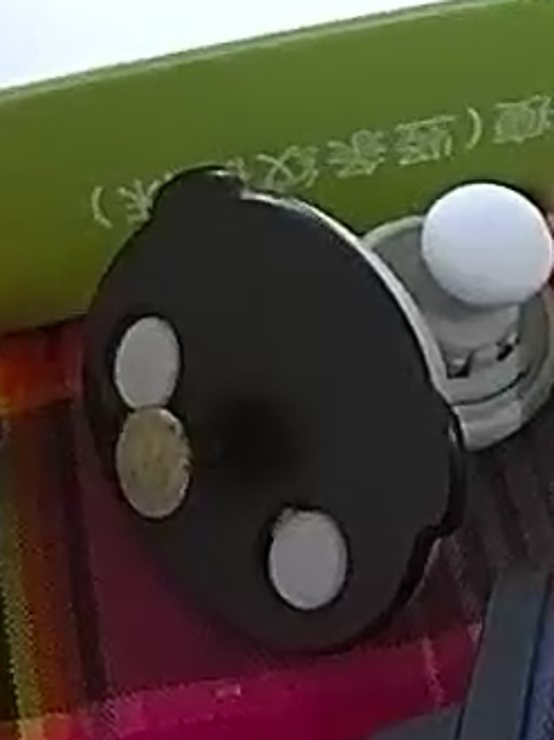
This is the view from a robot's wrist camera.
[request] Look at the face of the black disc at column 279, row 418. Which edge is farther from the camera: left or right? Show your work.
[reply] Normal (right, down, forward): x=-0.59, y=0.00, z=-0.81
Result: The left edge.
